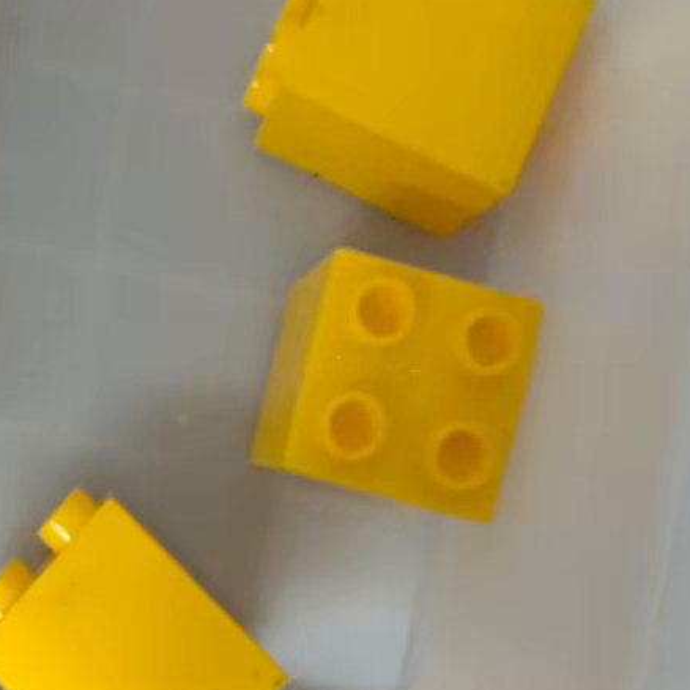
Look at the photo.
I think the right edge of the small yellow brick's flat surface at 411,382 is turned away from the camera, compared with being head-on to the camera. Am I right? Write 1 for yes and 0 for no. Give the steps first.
Normal (right, down, forward): x=0.19, y=-0.09, z=-0.98
Result: 1
